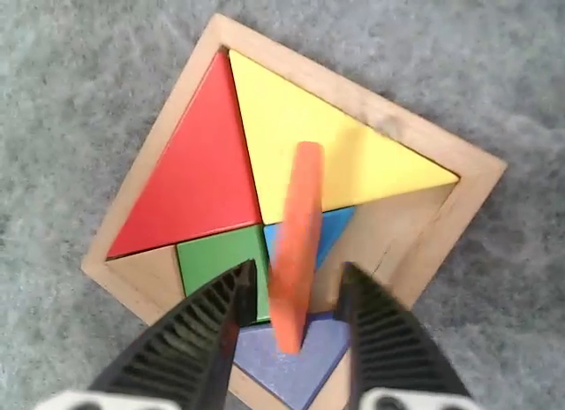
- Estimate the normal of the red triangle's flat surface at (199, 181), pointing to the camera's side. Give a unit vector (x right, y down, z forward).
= x=-0.31, y=-0.03, z=-0.95
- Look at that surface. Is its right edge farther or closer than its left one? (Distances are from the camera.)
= Closer
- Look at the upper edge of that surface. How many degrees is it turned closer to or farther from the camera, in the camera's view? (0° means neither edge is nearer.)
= 5 degrees farther from the camera
